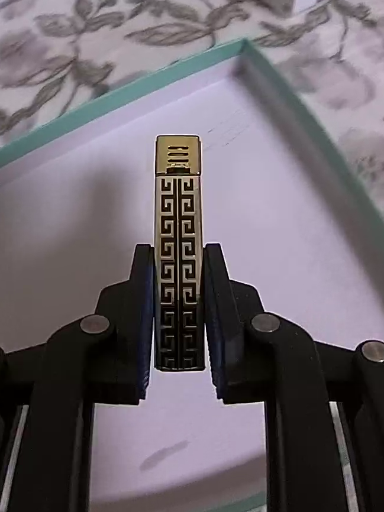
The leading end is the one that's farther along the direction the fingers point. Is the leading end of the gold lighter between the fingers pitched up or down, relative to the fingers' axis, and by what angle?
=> 54 degrees up
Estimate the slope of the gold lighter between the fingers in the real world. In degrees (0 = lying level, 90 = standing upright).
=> 5 degrees
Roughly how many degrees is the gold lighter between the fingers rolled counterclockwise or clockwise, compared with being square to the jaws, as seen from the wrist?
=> 1 degree counterclockwise
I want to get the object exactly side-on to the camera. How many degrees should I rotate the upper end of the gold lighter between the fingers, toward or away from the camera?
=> turn it 7 degrees toward the camera
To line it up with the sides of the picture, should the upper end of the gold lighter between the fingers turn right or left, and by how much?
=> turn it 1 degree right
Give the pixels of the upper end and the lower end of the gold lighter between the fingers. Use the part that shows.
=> (176, 135) and (180, 370)
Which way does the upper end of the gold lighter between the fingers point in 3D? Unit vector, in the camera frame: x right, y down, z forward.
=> x=-0.03, y=-0.99, z=0.11
